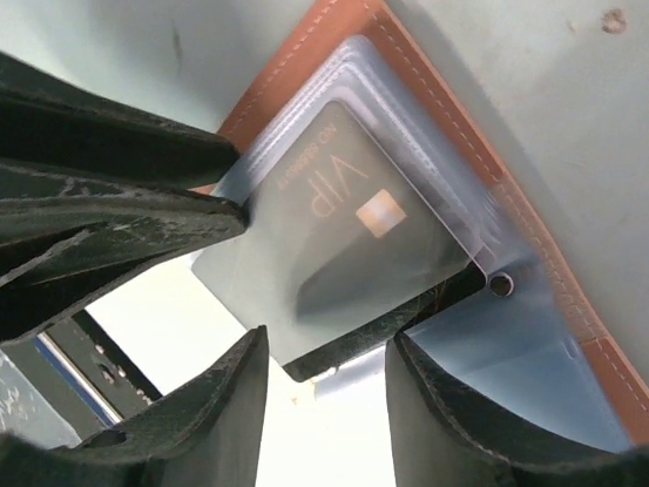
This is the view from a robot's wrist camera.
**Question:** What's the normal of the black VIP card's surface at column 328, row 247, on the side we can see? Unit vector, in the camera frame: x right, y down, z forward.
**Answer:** [-0.49, 0.40, -0.77]

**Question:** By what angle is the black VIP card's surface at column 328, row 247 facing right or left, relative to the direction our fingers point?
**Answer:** left by 30 degrees

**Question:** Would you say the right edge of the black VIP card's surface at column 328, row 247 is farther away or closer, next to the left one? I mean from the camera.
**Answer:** closer

